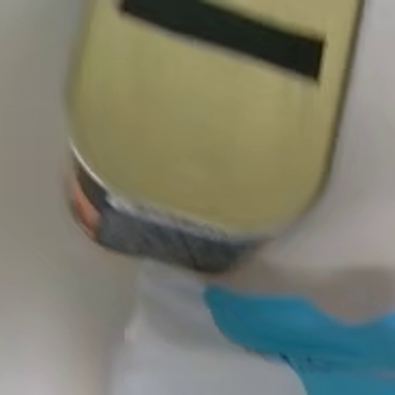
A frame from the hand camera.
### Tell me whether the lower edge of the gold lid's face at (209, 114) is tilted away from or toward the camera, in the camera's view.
toward the camera

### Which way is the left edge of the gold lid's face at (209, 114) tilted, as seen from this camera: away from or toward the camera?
toward the camera

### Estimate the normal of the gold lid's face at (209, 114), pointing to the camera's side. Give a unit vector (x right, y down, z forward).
(0.18, -0.34, -0.92)

